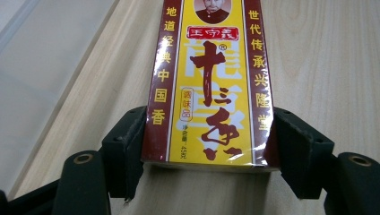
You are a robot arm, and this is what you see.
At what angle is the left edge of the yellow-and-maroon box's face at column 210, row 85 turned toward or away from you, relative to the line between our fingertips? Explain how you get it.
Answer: Normal (right, down, forward): (-0.03, -0.34, -0.94)
Line between the fingertips: (1.00, 0.00, 0.00)
Result: Away by 2°.
